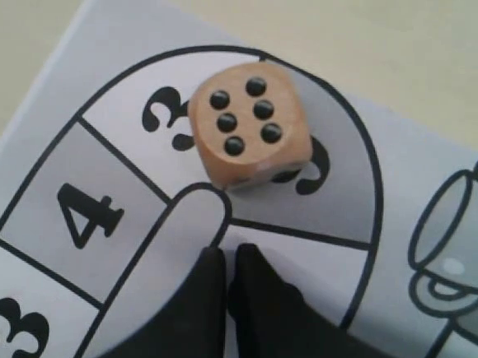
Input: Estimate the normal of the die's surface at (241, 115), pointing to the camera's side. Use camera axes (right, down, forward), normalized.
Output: [-0.06, -0.13, -0.99]
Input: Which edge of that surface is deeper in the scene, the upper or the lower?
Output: the upper edge
